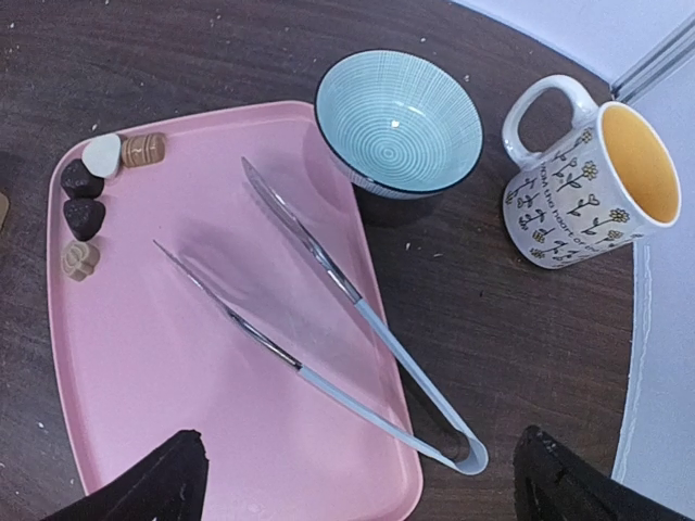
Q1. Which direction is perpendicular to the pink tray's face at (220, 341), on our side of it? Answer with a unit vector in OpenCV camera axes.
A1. [0.17, -0.24, -0.96]

